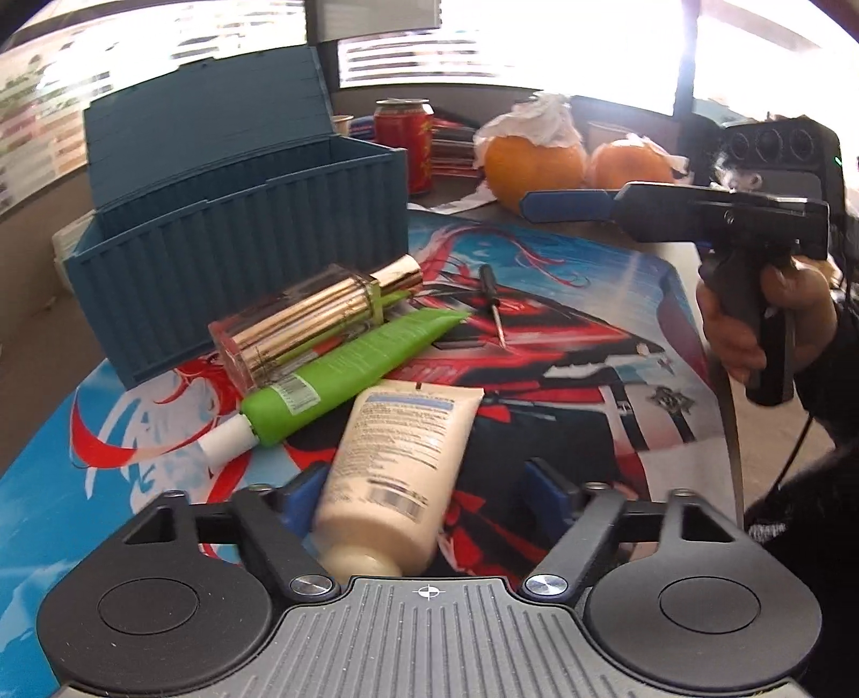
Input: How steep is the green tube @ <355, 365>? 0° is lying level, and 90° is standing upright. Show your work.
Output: Ends: right <461, 302>; left <251, 430>
Axis, left to right (right, down, forward): x=0.70, y=-0.45, z=0.55
Up: x=-0.01, y=-0.77, z=-0.64
Result: 1°.
